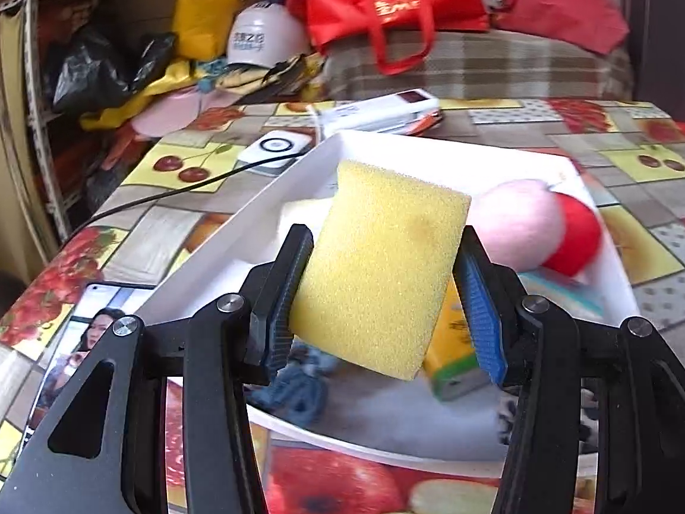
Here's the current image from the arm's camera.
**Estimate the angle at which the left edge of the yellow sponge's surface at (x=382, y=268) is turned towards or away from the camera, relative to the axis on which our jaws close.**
3 degrees towards the camera.

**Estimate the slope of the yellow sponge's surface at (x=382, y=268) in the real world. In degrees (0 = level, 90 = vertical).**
35 degrees.

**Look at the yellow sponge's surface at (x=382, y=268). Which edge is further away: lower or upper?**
The upper edge.

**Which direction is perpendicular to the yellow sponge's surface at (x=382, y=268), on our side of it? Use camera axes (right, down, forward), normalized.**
[-0.04, -0.27, -0.96]

